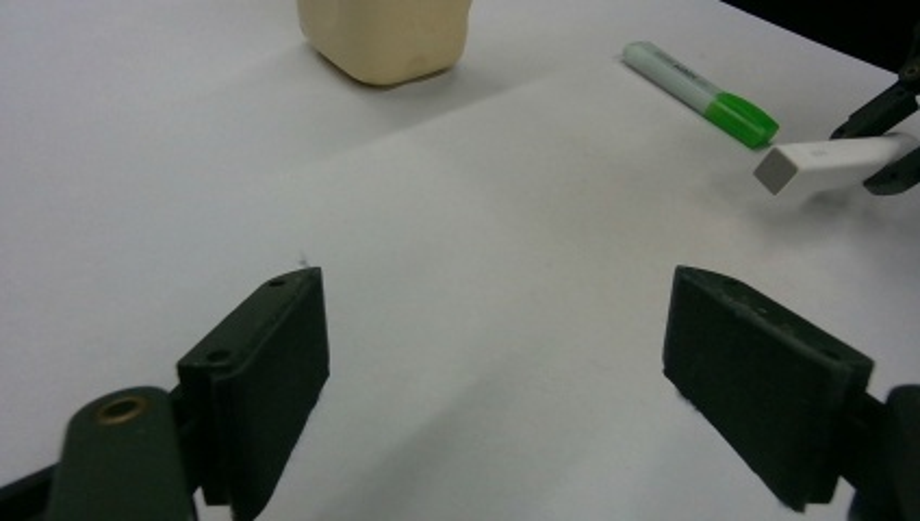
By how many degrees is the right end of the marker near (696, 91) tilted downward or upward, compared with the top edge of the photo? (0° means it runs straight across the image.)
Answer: Down by 31 deg
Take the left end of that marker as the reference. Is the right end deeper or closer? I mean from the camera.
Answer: Closer
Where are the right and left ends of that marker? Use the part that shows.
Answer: (772, 137) and (624, 48)
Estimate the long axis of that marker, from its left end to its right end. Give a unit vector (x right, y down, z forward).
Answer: (0.56, 0.66, -0.49)
